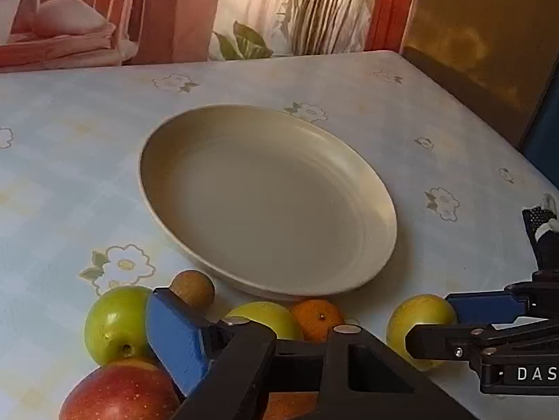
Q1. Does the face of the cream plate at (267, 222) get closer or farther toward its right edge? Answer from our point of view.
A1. Farther

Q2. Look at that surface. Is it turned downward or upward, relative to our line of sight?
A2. Up

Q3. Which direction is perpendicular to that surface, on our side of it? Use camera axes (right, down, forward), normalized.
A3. (0.31, -0.68, -0.67)

